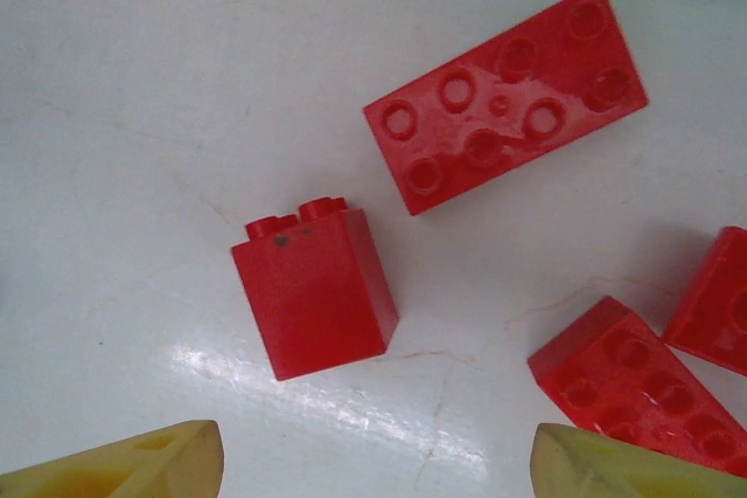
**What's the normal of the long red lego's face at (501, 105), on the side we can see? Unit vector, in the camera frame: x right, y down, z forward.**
(-0.18, 0.10, -0.98)

